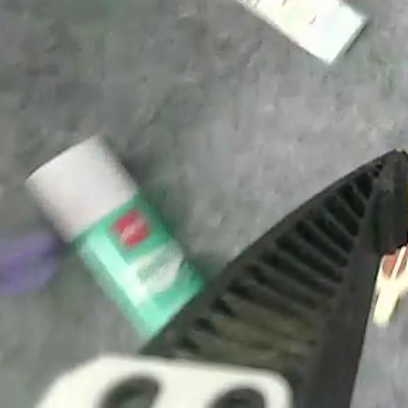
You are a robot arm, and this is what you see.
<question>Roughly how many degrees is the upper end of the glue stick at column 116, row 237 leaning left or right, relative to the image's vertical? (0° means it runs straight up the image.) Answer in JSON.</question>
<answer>{"direction": "left", "degrees": 36}</answer>
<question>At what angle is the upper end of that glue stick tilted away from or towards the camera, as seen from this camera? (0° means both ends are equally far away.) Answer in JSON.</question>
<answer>{"direction": "away", "degrees": 4}</answer>
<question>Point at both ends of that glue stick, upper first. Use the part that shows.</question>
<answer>column 57, row 155 and column 174, row 317</answer>
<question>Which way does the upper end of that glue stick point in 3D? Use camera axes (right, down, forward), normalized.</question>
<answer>(-0.57, -0.82, 0.03)</answer>
